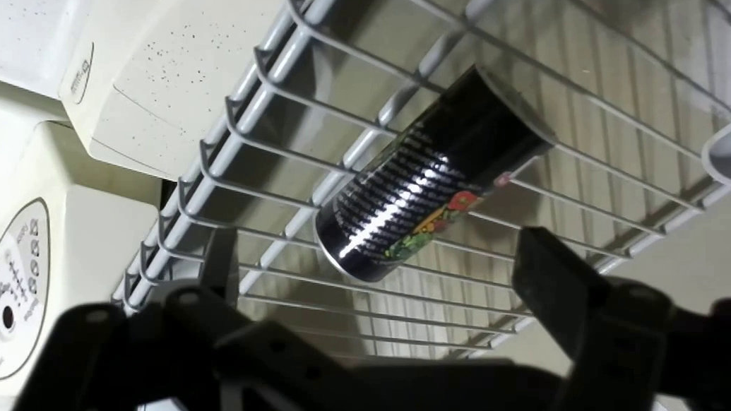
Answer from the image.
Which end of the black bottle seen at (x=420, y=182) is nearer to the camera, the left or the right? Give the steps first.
Ends: left (x=331, y=263); right (x=518, y=94)
Axis, right to left (right, down, forward): (-0.64, 0.61, 0.46)
Result: right
